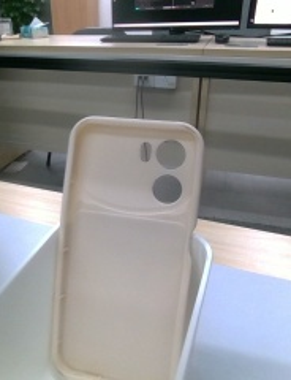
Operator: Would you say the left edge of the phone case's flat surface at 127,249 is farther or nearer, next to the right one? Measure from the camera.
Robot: farther
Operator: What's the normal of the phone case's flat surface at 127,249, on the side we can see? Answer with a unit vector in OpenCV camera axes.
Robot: [-0.14, 0.01, -0.99]
